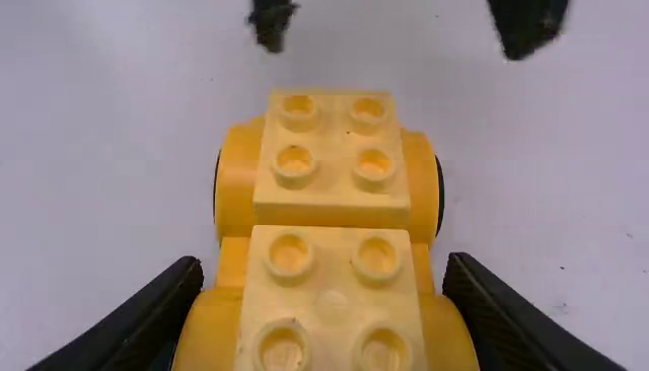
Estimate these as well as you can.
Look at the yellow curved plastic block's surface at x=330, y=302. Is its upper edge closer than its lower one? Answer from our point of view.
nope
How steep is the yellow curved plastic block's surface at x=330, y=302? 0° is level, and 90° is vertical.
1°
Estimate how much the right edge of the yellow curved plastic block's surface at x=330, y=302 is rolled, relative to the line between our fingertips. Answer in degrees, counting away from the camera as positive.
5
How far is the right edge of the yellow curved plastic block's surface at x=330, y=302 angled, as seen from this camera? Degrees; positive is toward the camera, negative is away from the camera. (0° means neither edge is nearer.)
-5
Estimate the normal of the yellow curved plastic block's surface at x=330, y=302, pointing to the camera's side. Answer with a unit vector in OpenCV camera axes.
x=0.06, y=-0.55, z=-0.83
